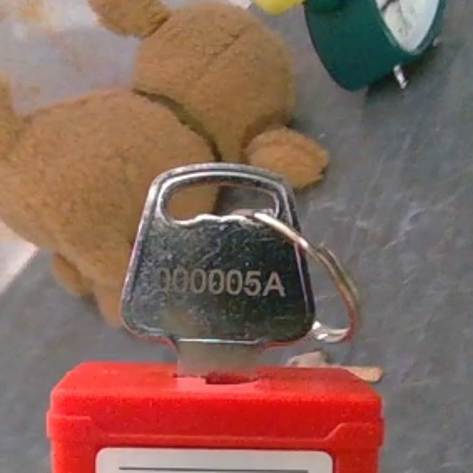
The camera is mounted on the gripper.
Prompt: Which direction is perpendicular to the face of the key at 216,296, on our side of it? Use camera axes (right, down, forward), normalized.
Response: x=-0.04, y=-0.11, z=-0.99

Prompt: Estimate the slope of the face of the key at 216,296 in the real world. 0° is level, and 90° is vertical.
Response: 51°

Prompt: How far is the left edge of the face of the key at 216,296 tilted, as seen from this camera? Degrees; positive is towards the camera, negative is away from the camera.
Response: -4

